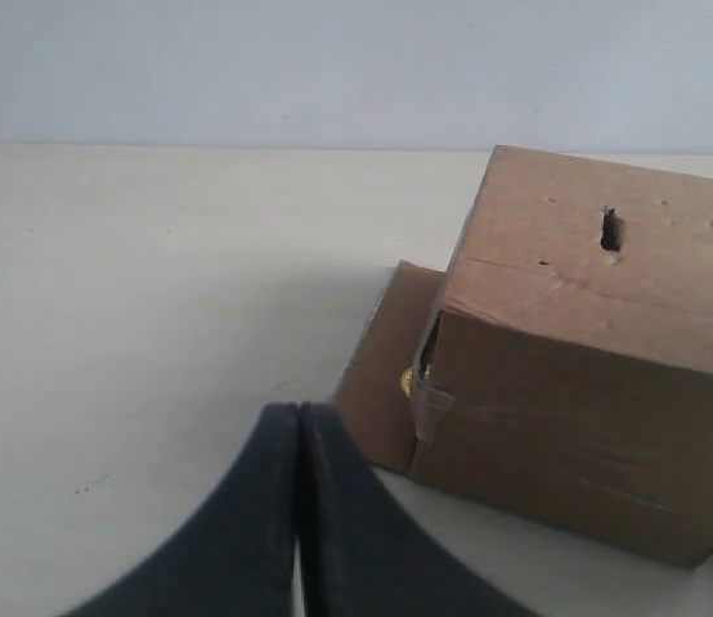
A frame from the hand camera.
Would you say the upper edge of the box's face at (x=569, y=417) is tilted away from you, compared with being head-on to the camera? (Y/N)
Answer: N
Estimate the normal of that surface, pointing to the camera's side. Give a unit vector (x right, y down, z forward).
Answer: (-0.29, 0.54, -0.79)
